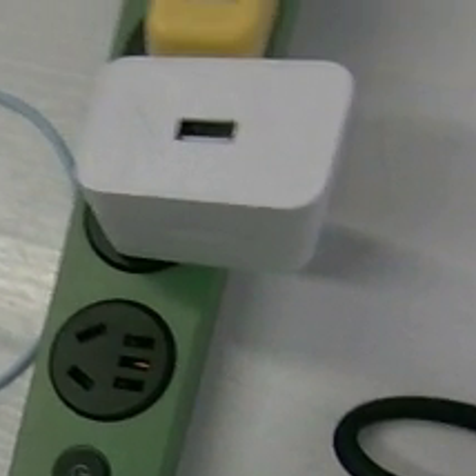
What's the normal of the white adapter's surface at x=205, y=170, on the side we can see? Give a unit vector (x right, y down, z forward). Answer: (-0.04, -0.27, -0.96)
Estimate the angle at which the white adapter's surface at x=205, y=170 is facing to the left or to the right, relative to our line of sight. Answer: 5° to the left
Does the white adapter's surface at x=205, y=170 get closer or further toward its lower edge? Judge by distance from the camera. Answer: closer
